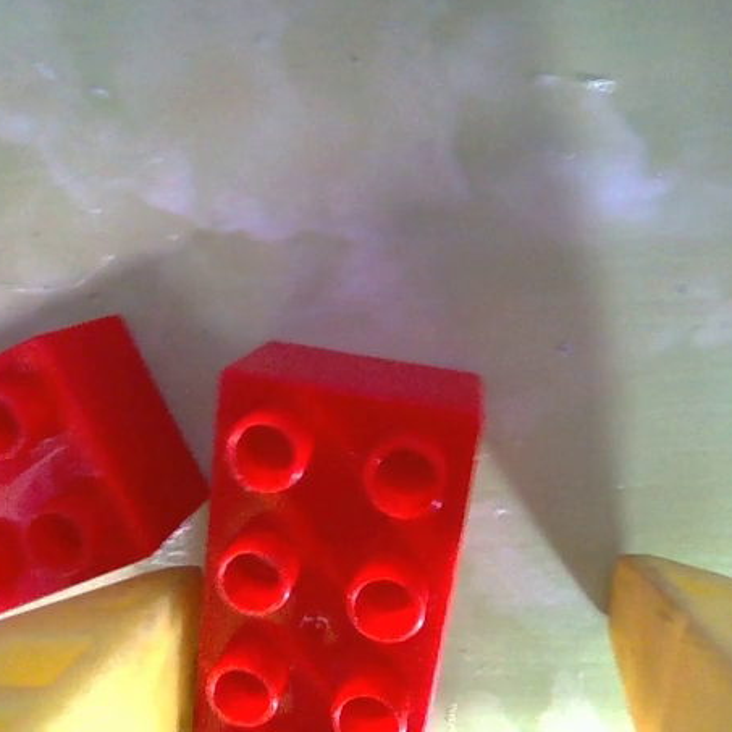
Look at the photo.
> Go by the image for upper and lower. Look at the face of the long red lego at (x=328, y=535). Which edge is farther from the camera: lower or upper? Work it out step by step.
Normal (right, down, forward): (-0.15, 0.21, -0.97)
Result: the lower edge
